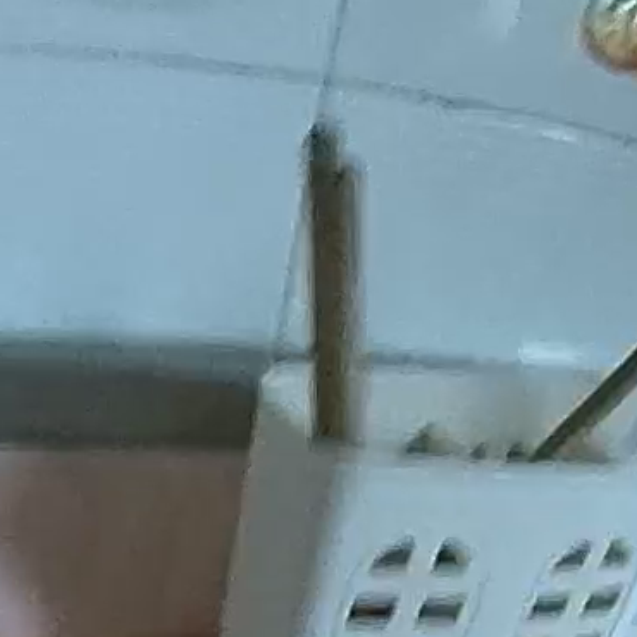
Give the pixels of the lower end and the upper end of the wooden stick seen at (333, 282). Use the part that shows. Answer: (334, 443) and (332, 122)
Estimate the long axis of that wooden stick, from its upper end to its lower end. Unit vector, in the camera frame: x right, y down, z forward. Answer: (0.01, 0.73, 0.69)
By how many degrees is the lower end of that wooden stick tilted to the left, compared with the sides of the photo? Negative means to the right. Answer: 0
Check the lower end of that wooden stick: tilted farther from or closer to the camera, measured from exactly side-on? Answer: Farther from the camera
